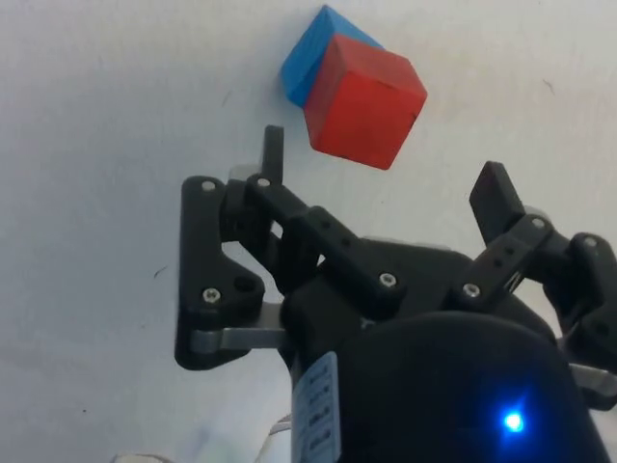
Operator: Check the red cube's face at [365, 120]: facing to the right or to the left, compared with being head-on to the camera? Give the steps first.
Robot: Normal (right, down, forward): (0.11, 0.66, -0.74)
Result: right
